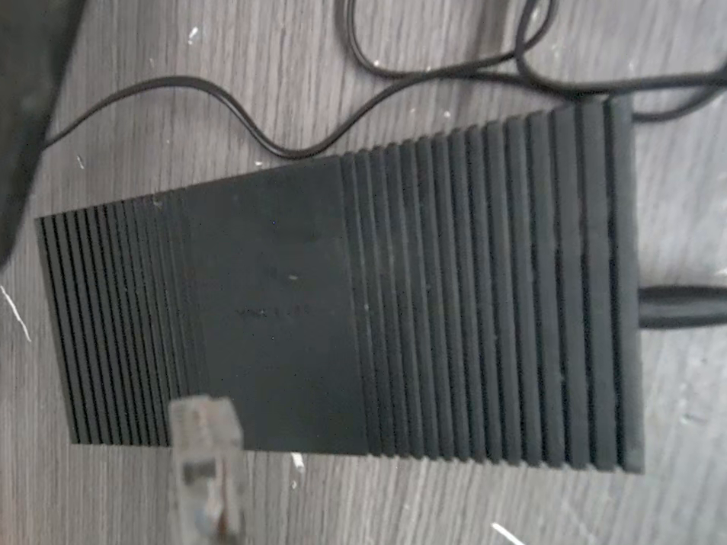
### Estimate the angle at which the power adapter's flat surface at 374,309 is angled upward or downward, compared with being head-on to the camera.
9° down

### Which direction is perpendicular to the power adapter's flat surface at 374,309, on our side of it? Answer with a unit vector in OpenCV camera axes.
[-0.14, 0.09, -0.99]

